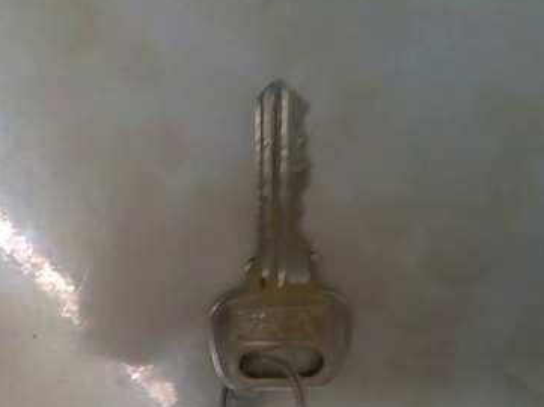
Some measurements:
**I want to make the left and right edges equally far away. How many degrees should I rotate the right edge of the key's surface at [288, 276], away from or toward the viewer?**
turn it toward the viewer by 8°

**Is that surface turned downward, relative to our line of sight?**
yes

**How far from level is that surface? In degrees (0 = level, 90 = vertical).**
3°

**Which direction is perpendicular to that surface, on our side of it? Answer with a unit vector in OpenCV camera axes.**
[0.10, 0.23, -0.97]

